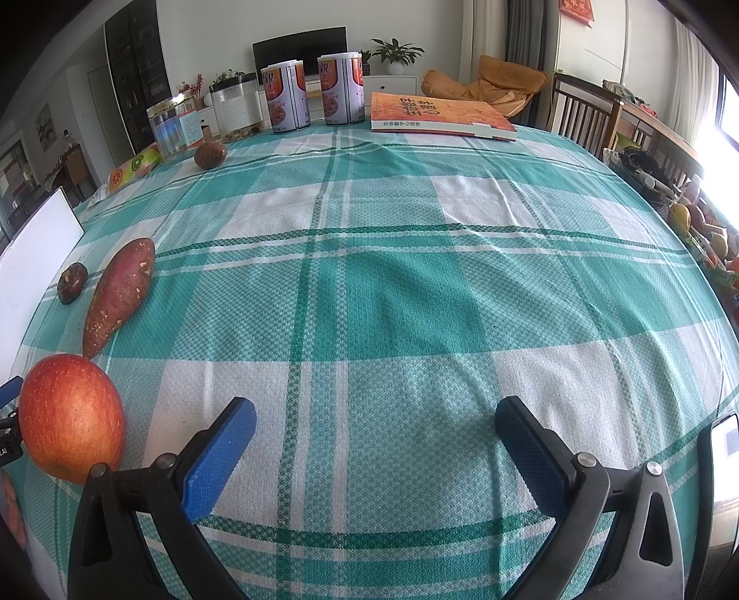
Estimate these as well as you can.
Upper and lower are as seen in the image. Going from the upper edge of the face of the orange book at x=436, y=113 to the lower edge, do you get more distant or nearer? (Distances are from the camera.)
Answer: nearer
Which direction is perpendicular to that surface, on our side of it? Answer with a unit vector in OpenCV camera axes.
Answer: (-0.05, -0.55, -0.83)
